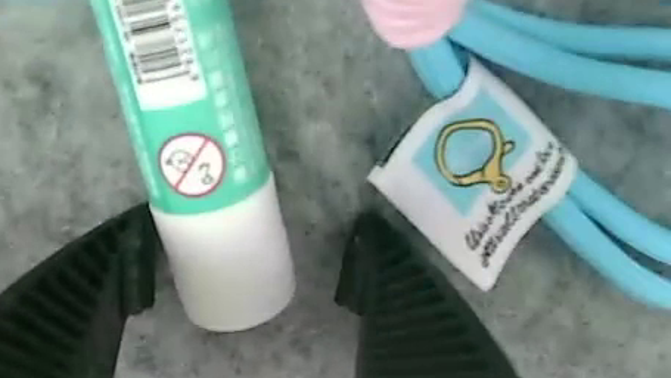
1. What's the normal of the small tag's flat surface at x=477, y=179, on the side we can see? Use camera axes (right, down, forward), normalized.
[0.20, 0.40, -0.89]
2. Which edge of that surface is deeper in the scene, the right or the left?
Right.
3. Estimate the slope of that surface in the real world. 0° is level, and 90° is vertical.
4 deg.
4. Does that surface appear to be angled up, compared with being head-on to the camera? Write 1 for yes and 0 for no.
0
